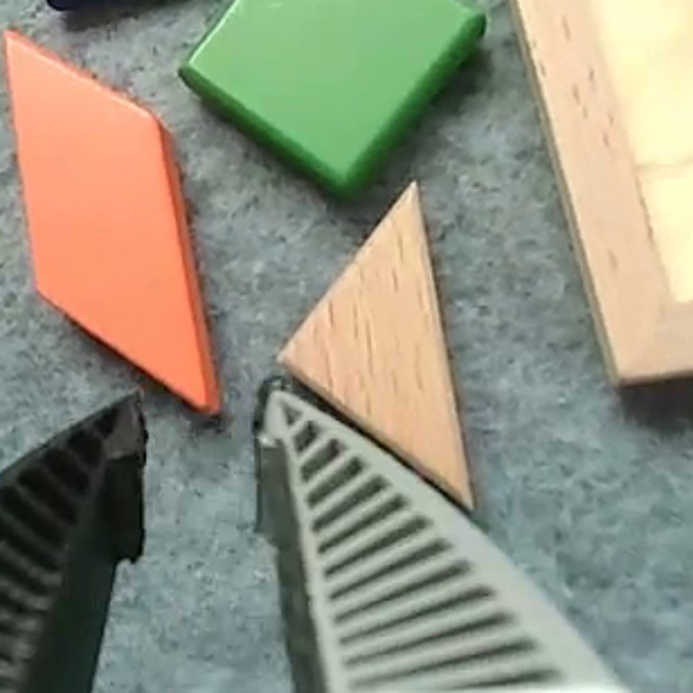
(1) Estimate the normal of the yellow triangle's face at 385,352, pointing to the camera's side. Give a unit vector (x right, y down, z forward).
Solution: (-0.09, -0.15, -0.98)
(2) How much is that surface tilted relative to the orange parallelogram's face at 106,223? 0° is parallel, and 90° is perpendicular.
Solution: 1°
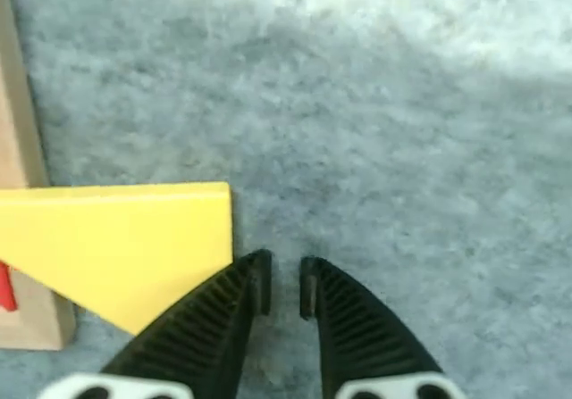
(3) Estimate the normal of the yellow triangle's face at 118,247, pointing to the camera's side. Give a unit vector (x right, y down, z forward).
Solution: (0.07, 0.45, -0.89)
